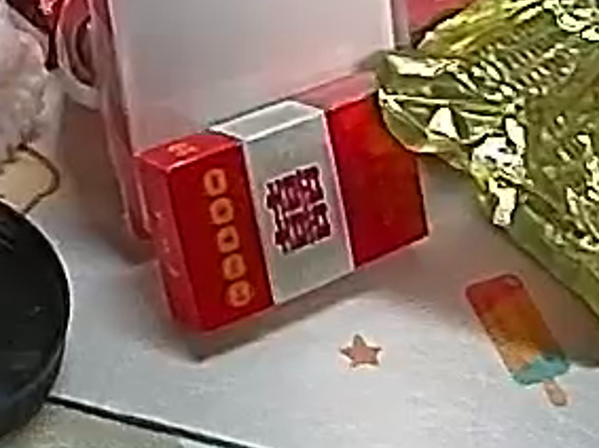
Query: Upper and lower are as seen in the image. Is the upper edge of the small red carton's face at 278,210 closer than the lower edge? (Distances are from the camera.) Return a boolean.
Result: true
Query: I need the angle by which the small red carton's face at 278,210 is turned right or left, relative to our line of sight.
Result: right by 31 deg
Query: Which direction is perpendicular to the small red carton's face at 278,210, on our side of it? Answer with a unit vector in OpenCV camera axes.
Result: [0.52, 0.22, -0.83]
